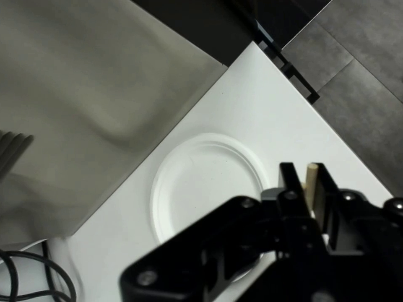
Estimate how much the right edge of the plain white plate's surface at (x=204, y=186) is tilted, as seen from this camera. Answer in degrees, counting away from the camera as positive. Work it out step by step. Normal (right, down, forward): (-0.55, -0.10, -0.83)
Result: -33
